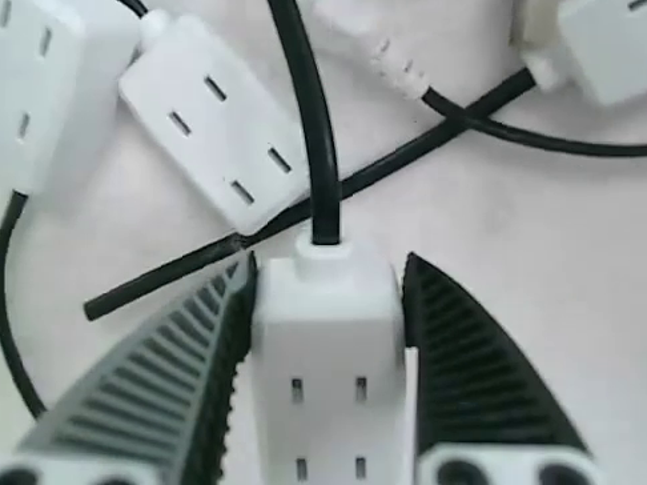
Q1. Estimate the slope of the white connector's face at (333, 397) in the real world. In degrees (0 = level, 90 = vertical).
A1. 4 deg

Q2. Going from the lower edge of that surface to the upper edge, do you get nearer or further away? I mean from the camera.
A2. Nearer

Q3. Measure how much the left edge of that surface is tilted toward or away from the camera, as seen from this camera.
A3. Away by 2 deg

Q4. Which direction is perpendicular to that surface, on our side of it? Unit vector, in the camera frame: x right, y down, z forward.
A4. (-0.03, 0.41, -0.91)

